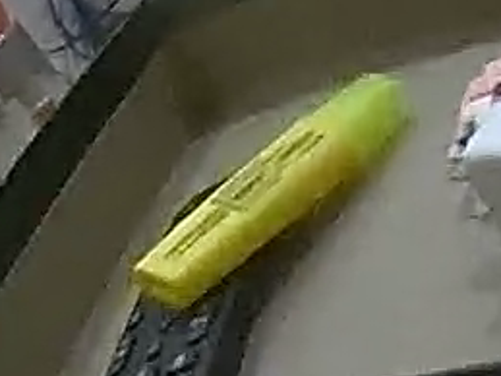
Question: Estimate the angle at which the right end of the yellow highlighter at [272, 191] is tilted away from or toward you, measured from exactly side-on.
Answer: Away from me by 30°

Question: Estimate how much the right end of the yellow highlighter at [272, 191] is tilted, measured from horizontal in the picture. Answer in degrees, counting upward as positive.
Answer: 39

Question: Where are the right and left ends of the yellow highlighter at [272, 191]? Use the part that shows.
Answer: [403, 90] and [145, 297]

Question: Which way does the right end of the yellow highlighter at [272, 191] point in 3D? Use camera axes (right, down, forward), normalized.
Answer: (0.70, -0.53, 0.48)

